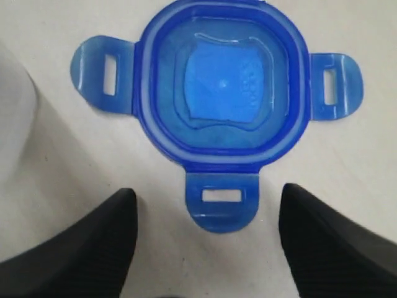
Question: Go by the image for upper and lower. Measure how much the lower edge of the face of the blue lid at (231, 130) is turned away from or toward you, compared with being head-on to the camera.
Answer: 9 deg toward

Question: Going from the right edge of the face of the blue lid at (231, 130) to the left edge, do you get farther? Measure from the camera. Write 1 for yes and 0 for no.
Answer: 0

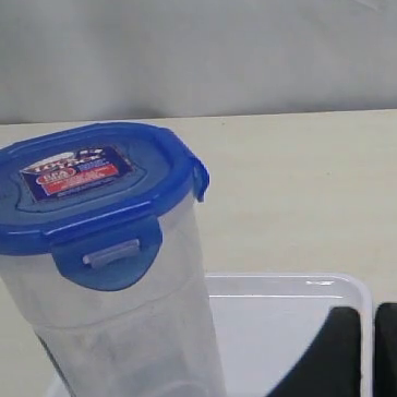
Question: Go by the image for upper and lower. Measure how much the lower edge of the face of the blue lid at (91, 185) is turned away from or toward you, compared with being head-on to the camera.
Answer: 61 deg toward

